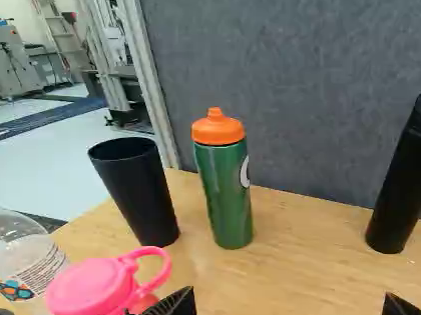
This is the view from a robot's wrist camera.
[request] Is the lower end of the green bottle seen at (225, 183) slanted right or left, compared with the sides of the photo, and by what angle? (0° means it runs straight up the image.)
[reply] right by 8 degrees
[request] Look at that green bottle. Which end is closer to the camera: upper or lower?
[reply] the upper end
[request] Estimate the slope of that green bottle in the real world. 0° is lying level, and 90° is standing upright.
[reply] 86 degrees
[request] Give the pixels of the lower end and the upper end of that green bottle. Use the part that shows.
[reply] (234, 248) and (214, 107)
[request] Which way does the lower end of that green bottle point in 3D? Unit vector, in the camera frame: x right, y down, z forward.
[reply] x=0.11, y=0.94, z=0.33
